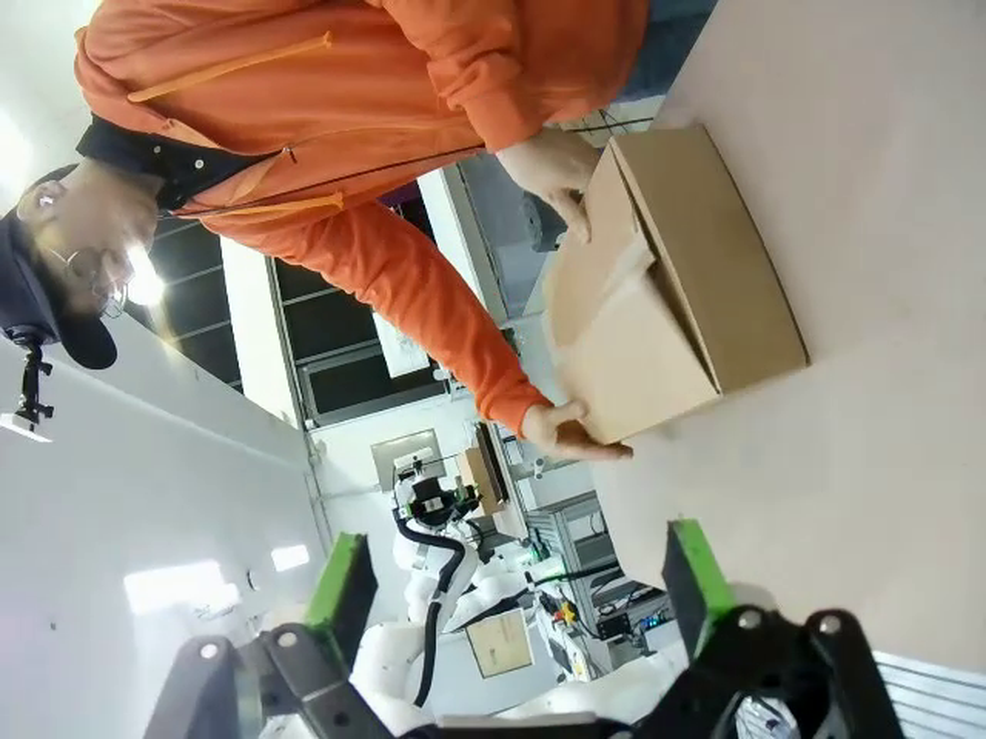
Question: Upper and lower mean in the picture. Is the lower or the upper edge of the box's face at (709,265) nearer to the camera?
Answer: The lower edge

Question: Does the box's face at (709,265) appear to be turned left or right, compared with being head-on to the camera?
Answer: Right

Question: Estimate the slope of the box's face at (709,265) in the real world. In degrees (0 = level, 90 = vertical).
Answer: 90 degrees

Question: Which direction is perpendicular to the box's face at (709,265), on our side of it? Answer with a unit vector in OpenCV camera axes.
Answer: (0.12, -0.23, -0.96)

